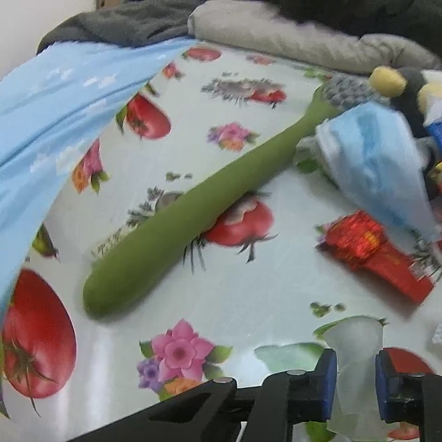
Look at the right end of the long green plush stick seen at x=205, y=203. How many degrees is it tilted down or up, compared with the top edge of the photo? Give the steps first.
Ends: right x=339, y=111; left x=88, y=314
Result: Up by 39 deg
